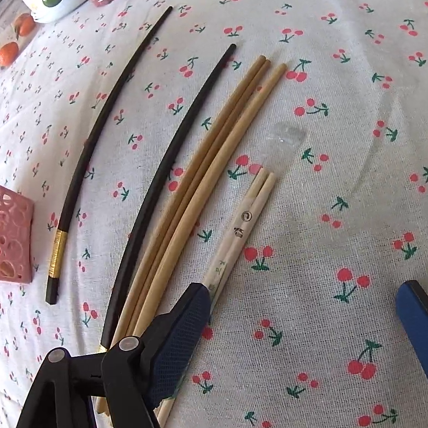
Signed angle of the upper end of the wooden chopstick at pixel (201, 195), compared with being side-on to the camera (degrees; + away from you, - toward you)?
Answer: 5
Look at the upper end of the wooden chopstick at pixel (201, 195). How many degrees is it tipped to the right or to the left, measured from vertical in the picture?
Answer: 28 degrees right
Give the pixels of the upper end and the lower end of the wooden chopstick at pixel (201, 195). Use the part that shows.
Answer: (283, 63) and (138, 336)
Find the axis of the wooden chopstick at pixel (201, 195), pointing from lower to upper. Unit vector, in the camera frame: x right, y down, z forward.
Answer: (0.47, -0.88, 0.03)
